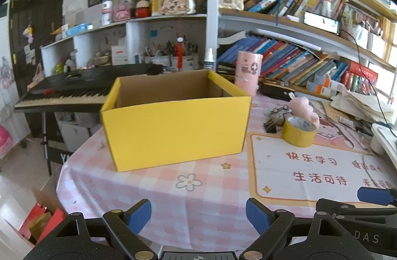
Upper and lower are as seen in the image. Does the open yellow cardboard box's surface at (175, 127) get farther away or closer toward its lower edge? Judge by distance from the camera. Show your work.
Normal (right, down, forward): [0.28, 0.51, -0.82]
Result: Farther away.
